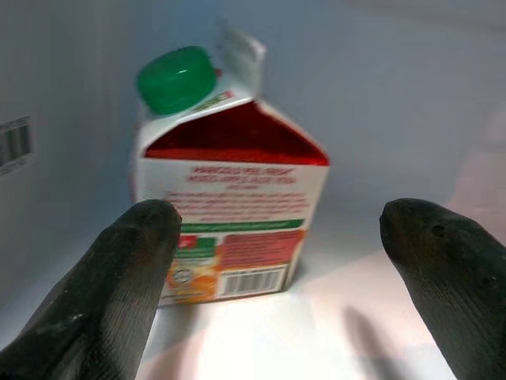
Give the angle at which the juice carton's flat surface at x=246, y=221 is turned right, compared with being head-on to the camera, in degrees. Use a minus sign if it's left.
18

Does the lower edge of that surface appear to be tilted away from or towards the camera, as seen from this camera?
away from the camera

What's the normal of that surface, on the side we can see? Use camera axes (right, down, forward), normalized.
(0.25, 0.55, -0.80)

